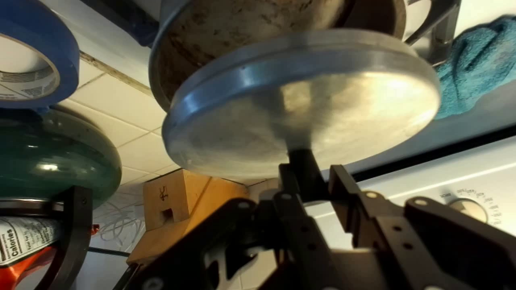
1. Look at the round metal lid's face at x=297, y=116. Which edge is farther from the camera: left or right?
the right edge
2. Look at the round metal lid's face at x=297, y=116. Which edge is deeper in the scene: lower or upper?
the lower edge
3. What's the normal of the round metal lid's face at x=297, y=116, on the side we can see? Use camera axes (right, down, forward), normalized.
[0.11, 0.92, -0.38]
